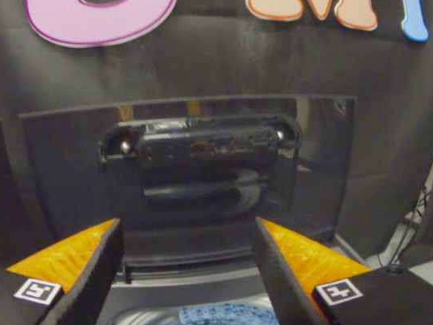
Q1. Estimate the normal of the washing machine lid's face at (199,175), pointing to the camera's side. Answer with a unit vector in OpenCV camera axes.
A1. (0.19, 0.37, -0.91)

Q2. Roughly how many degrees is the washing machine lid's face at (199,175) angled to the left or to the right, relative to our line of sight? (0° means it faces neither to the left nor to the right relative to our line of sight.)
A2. 8° to the right.

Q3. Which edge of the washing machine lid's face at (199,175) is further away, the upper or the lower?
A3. The lower edge.

